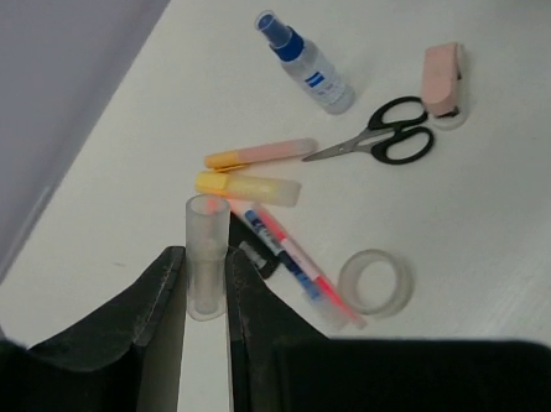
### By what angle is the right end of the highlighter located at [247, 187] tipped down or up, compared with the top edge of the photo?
Down by 8°.

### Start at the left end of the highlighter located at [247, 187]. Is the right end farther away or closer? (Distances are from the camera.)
Closer.

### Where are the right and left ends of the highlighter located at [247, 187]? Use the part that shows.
[299, 195] and [195, 180]

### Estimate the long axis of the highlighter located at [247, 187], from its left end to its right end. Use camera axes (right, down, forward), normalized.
(0.87, 0.15, -0.46)

